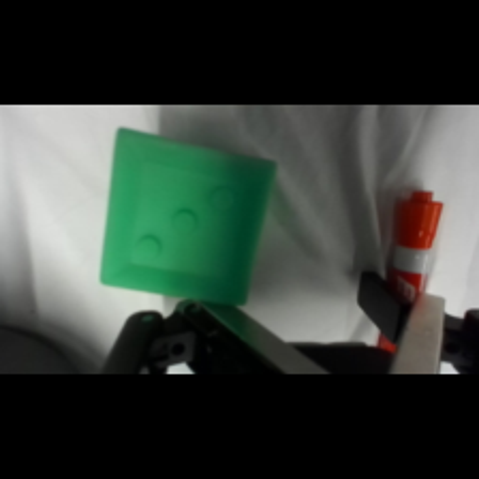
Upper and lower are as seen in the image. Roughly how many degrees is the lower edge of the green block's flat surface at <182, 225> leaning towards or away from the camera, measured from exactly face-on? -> 8 degrees away from the camera.
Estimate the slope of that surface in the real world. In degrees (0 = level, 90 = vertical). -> 2 degrees.
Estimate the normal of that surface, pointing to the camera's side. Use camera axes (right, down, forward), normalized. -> x=0.03, y=0.19, z=-0.98
